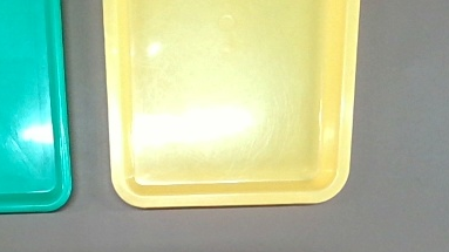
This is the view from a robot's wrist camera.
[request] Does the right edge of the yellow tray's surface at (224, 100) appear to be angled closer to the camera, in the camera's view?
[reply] no
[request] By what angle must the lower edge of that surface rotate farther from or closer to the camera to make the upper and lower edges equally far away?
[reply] turn it farther from the camera by 9 degrees
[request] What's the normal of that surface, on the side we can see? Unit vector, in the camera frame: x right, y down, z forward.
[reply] x=0.15, y=-0.11, z=-0.98
